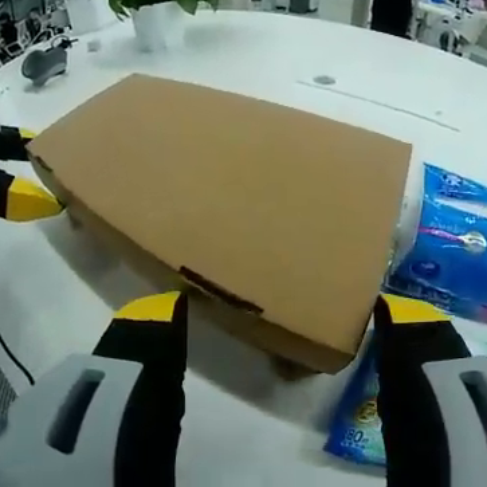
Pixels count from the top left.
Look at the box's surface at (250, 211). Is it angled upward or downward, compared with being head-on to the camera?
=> Upward
